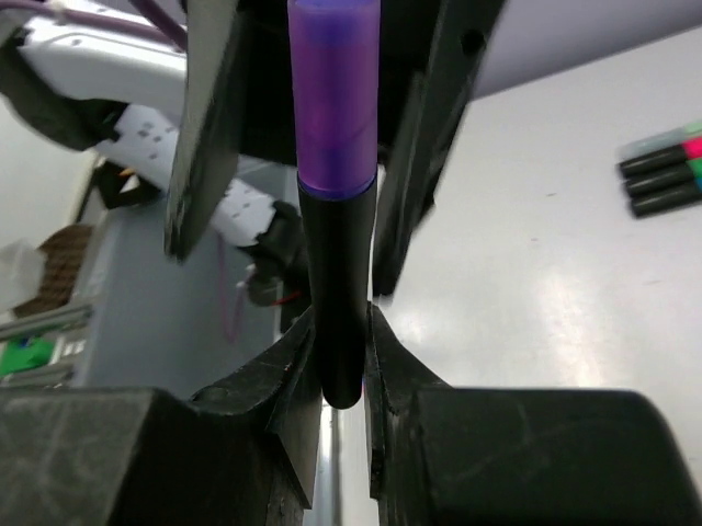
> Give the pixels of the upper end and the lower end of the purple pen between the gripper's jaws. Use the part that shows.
(x=335, y=0) and (x=341, y=408)
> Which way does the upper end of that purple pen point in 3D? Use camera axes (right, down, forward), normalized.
[0.00, -0.80, -0.59]
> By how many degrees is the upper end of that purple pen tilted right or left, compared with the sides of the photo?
Left by 1°.
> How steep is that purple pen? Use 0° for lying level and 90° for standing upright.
57°.
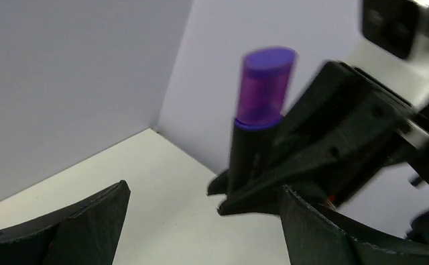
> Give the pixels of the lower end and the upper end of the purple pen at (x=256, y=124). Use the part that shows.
(x=239, y=196) and (x=274, y=45)
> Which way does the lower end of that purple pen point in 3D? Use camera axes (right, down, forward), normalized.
[-0.05, 0.72, 0.69]
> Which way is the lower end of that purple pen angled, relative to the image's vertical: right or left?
Left.
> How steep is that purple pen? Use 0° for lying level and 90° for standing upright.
69°.
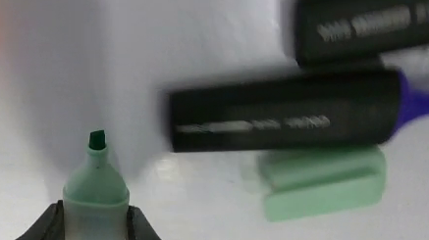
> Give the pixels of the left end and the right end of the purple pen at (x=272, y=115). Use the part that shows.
(x=166, y=121) and (x=402, y=108)
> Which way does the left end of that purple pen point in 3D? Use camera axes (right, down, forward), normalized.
[-1.00, 0.04, -0.04]
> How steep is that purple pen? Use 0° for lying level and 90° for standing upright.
5°.
